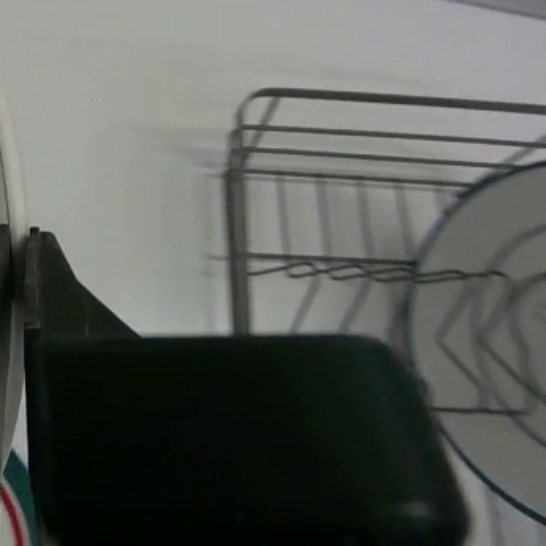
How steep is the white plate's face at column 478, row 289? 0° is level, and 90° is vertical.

33°

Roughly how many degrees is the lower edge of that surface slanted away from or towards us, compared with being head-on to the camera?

away from us by 4°

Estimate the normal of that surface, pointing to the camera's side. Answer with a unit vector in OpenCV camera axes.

(-0.12, 0.06, -0.99)

